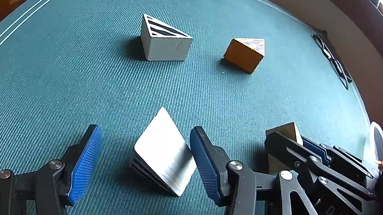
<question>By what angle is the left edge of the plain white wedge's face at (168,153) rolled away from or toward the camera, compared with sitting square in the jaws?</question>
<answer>42 degrees toward the camera.</answer>
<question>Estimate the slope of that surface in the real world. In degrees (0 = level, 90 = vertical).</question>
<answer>43 degrees.</answer>
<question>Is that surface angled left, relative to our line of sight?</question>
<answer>No.</answer>
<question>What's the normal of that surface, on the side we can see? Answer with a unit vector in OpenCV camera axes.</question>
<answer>[0.84, -0.07, -0.53]</answer>
